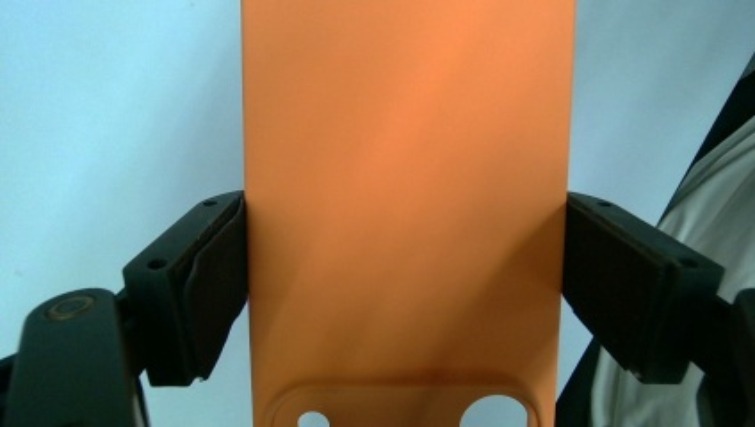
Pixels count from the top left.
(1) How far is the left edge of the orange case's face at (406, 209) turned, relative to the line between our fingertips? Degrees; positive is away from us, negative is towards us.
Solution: -2
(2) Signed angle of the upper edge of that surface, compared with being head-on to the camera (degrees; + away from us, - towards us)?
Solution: -5
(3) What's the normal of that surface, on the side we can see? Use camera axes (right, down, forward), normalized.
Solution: [0.03, 0.09, -1.00]
